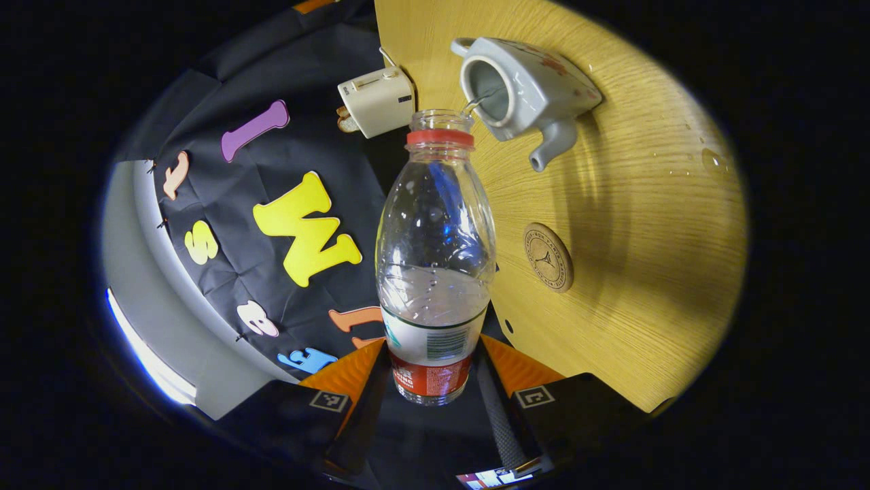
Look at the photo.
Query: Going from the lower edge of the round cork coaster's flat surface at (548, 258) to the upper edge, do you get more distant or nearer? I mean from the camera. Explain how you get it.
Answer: Normal (right, down, forward): [-0.92, 0.38, -0.05]
Result: Nearer.
